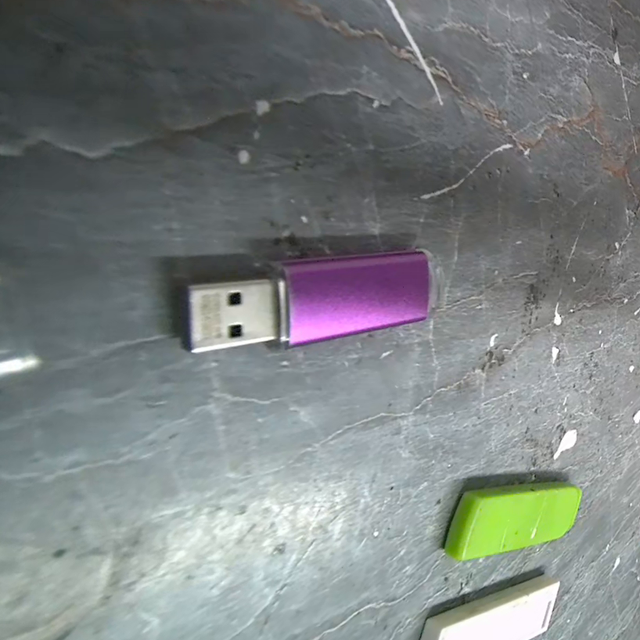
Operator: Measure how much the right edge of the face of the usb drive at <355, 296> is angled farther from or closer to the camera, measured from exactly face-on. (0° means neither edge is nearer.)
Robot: 31 deg farther
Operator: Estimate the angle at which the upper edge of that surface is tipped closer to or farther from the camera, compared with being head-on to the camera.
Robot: 9 deg closer
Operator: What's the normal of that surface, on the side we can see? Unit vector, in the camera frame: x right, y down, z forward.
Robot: x=0.48, y=0.16, z=-0.86
